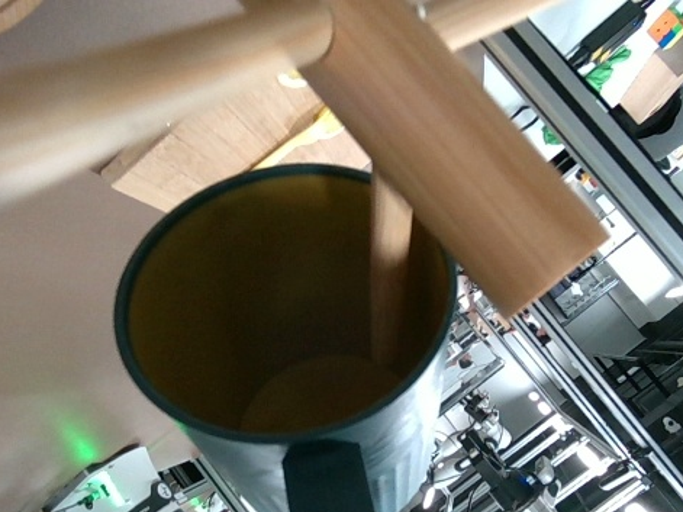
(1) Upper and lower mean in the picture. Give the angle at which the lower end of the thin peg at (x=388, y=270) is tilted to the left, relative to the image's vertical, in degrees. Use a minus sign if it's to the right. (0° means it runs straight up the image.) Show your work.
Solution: Ends: lower (x=382, y=363); upper (x=394, y=174)
Result: 4
